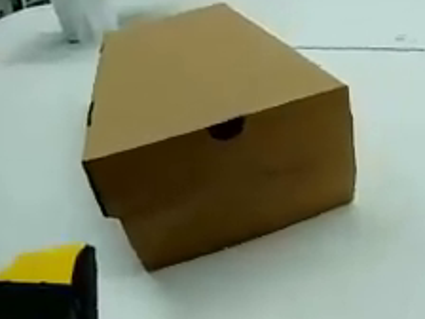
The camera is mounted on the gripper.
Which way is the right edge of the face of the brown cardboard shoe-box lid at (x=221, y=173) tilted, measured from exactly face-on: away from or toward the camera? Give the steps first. Normal (right, down, forward): [0.22, 0.50, -0.84]
Result: Away.
